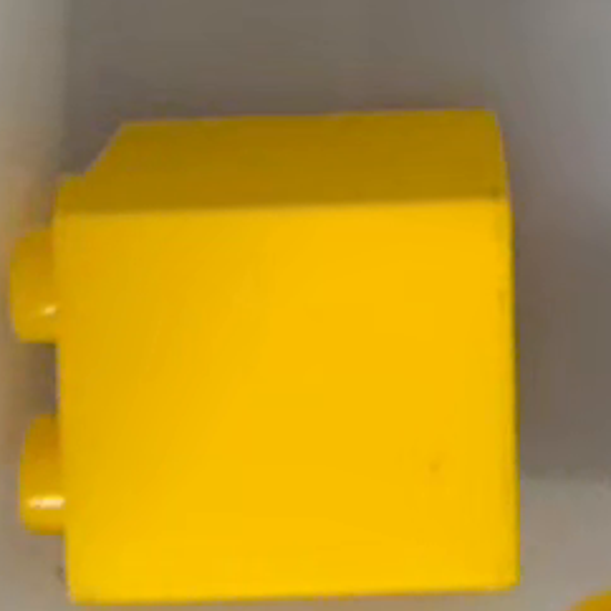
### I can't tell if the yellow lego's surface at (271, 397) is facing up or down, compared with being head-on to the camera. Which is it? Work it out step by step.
Normal (right, down, forward): (-0.11, 0.32, -0.94)
Result: Down

